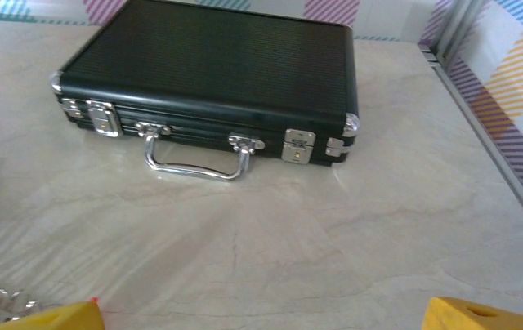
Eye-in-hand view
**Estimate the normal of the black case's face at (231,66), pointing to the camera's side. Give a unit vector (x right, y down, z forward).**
(0.08, -0.68, -0.73)

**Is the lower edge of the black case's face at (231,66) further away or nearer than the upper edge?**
Nearer

